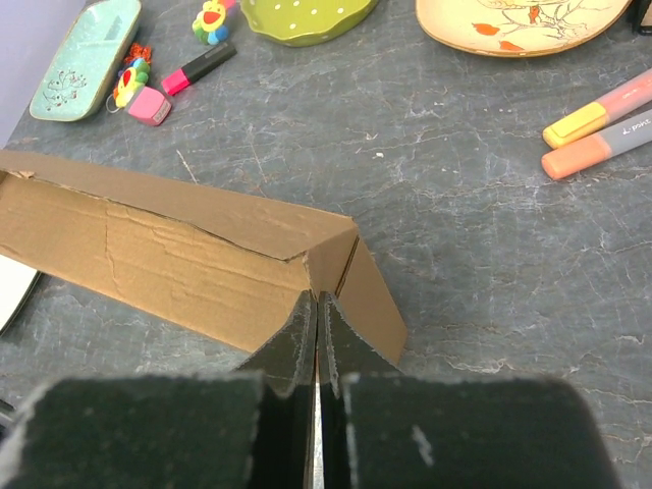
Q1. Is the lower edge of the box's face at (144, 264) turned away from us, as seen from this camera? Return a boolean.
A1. false

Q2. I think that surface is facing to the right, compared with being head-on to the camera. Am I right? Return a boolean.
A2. false

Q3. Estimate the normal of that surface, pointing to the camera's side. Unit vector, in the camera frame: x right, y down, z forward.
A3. [-0.29, -0.38, -0.88]

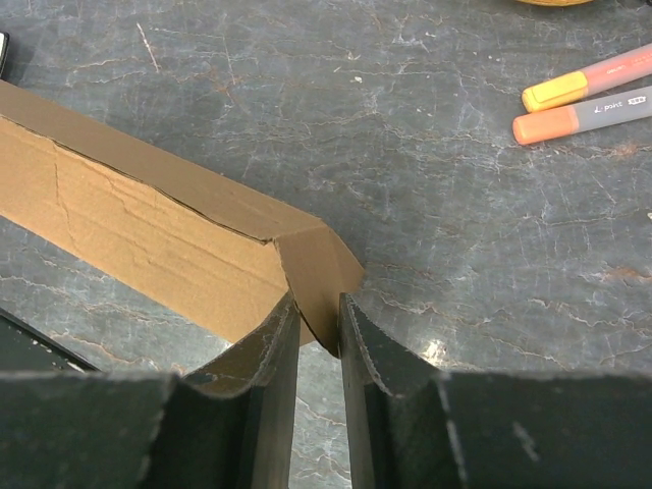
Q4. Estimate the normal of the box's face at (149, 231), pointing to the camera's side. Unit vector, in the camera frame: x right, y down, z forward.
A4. [-0.32, 0.12, -0.94]

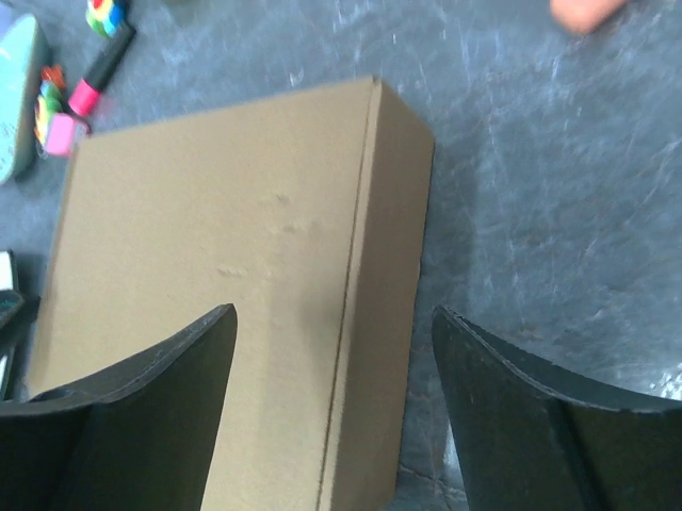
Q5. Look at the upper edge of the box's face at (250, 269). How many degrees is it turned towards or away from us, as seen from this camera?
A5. away from us by 12°

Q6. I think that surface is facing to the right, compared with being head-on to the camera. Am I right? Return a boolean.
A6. false

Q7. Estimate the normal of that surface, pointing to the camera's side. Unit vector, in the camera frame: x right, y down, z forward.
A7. [-0.53, -0.17, -0.83]

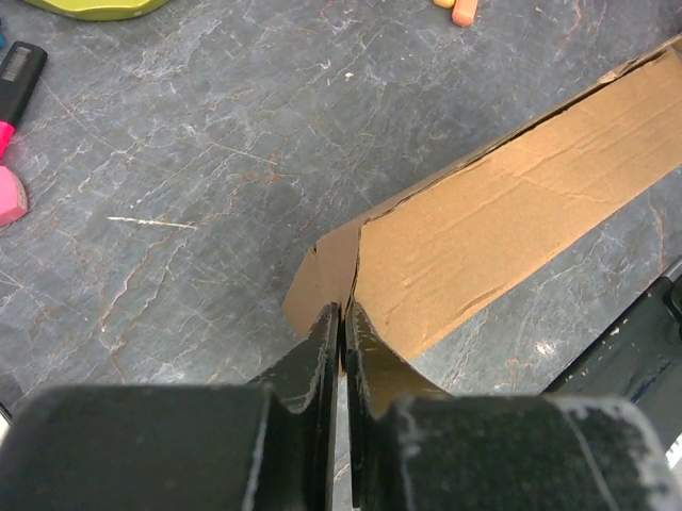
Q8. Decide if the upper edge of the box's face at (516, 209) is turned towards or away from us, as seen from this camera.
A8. away from us

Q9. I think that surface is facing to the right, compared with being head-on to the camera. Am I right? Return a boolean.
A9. true

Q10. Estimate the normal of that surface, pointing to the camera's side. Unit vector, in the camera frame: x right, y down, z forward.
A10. [0.17, -0.26, -0.95]

